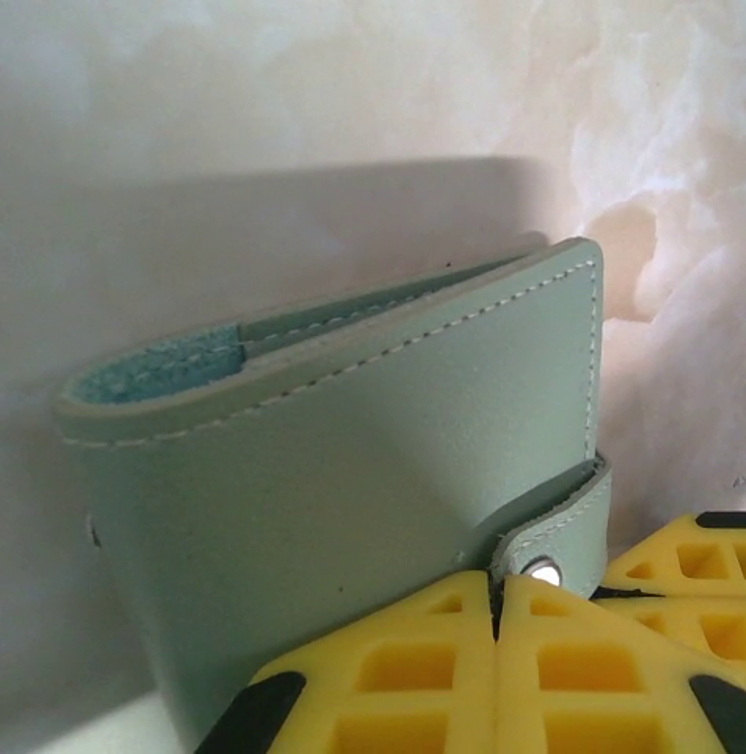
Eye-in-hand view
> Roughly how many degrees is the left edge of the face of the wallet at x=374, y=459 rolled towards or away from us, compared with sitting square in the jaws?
Towards us by 43°
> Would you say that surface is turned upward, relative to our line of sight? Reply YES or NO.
NO
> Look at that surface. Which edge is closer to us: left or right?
The left edge
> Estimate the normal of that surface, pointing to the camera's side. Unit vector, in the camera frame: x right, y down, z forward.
(0.54, 0.28, -0.80)
